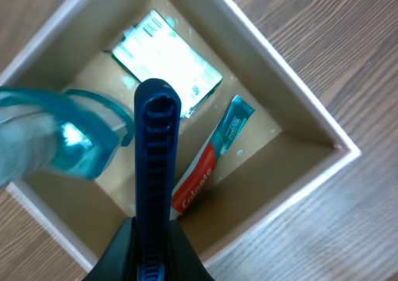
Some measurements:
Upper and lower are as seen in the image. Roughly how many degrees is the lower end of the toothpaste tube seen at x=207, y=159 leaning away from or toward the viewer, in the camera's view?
away by 5°

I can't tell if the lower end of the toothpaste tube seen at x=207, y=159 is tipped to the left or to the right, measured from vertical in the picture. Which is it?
left

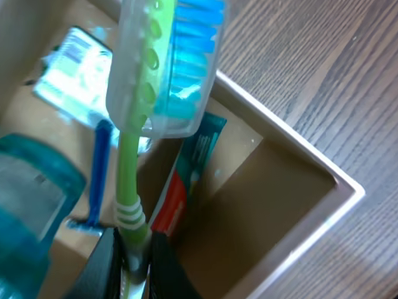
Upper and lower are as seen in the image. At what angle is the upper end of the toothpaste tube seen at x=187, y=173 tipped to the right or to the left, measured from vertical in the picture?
right by 26°

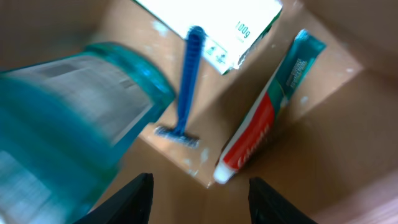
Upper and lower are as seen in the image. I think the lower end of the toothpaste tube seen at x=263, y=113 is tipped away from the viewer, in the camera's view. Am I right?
yep

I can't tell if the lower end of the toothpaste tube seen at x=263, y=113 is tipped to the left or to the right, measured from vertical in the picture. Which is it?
left

